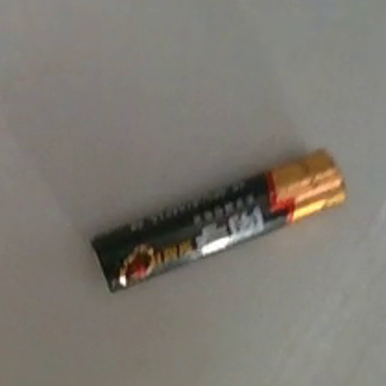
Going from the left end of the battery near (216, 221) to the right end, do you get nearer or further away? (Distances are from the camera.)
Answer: Further away.
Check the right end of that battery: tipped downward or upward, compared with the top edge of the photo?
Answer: Upward.
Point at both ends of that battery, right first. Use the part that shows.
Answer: (341, 173) and (100, 266)
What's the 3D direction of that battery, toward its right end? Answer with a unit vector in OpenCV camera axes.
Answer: [0.92, -0.36, 0.18]
